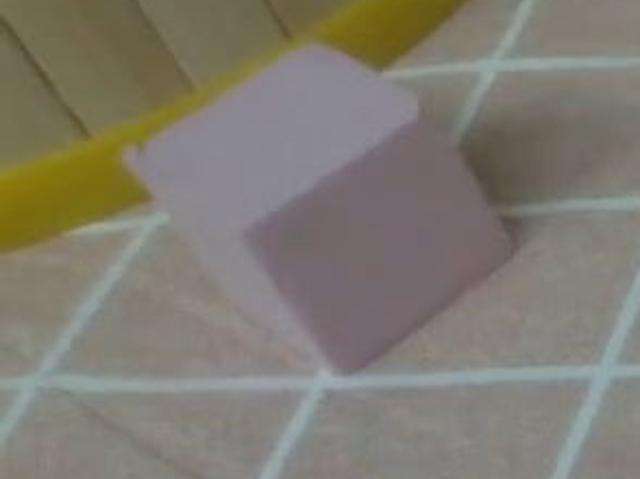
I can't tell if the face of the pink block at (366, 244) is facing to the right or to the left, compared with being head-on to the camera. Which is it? Right.
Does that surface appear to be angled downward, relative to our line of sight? Yes.
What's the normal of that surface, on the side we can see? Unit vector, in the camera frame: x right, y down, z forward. [0.49, 0.39, -0.78]
